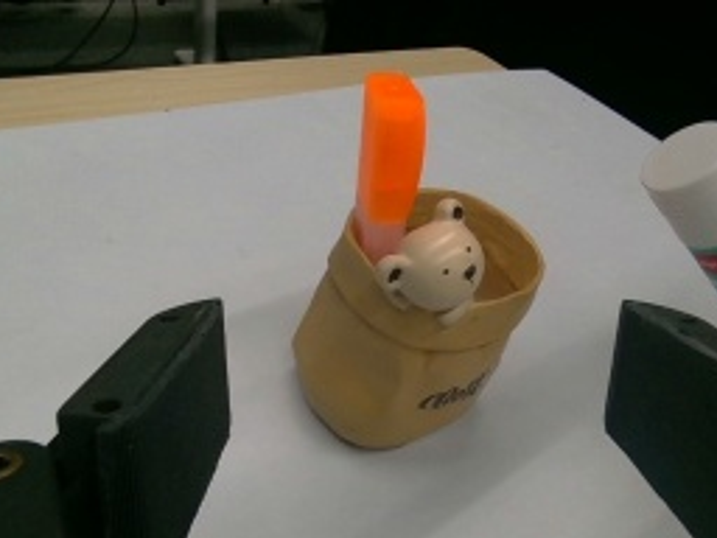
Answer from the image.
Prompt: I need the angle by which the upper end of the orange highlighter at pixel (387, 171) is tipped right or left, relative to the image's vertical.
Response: right by 8°

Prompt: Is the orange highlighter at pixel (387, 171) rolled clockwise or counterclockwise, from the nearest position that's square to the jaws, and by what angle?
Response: clockwise by 7°

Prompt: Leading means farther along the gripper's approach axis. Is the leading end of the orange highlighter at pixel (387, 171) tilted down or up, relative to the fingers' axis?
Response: down

